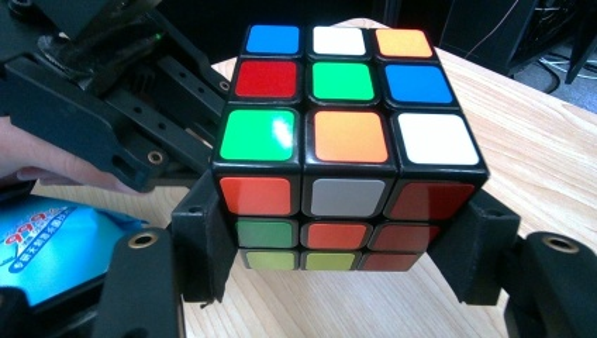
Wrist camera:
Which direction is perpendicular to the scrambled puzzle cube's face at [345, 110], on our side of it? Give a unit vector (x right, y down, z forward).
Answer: [-0.02, -0.57, -0.82]
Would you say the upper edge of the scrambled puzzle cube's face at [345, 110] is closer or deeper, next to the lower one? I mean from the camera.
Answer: Deeper
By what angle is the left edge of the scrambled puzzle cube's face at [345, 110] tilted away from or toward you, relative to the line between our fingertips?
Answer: Away from me by 2 degrees
